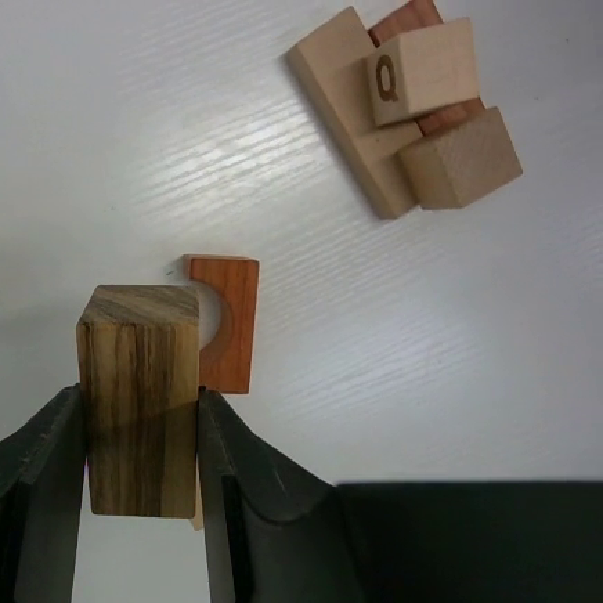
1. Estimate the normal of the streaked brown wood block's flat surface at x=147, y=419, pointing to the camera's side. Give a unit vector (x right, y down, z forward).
x=0.20, y=0.34, z=-0.92
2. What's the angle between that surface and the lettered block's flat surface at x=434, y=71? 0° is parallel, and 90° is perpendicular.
13°
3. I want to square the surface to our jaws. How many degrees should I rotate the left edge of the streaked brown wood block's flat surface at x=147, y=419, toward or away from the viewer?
Turn it 2° toward the viewer
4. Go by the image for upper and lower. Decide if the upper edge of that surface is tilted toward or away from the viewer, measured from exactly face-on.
Toward the viewer
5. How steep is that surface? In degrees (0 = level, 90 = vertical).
14°
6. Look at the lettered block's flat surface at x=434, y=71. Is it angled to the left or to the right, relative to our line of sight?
To the right
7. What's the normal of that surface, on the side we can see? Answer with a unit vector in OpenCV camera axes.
x=0.30, y=0.13, z=-0.94
